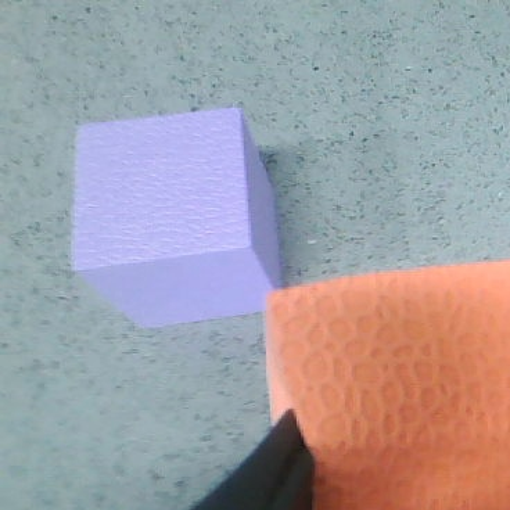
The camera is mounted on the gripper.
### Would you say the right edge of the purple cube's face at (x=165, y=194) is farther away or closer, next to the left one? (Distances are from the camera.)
Closer.

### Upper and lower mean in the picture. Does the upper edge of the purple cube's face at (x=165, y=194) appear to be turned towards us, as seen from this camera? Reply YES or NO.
NO

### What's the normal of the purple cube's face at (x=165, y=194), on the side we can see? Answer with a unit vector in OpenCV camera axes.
x=-0.24, y=-0.43, z=-0.87

